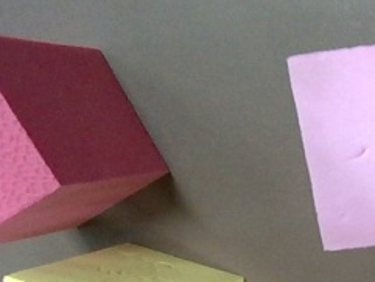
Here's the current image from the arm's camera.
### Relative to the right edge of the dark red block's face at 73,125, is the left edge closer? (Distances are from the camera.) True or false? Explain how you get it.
Normal (right, down, forward): x=0.70, y=-0.47, z=-0.55
Result: true

